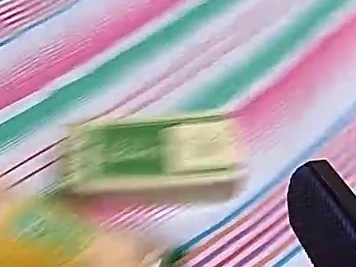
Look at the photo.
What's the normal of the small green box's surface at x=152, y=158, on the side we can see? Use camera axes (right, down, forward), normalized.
[-0.01, -0.42, -0.91]
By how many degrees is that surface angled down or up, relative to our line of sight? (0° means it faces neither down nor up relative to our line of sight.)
Up by 22°.
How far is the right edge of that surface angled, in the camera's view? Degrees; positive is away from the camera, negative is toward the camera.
-3
